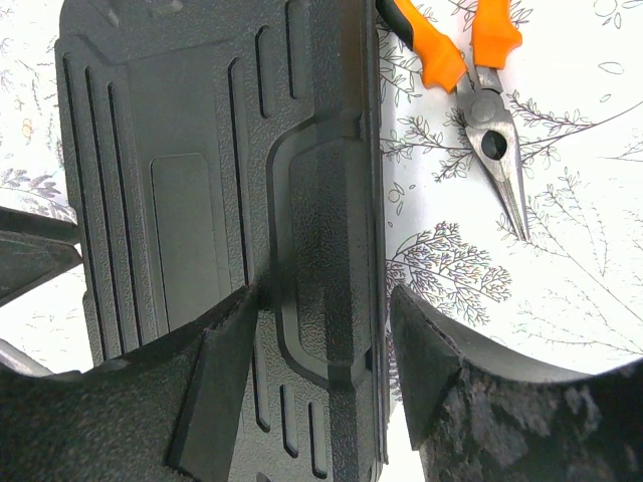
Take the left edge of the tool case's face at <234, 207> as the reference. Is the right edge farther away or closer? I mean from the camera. closer
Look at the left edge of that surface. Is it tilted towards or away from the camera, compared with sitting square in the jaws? away
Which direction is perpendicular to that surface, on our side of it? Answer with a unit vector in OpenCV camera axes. x=-0.42, y=0.15, z=-0.89
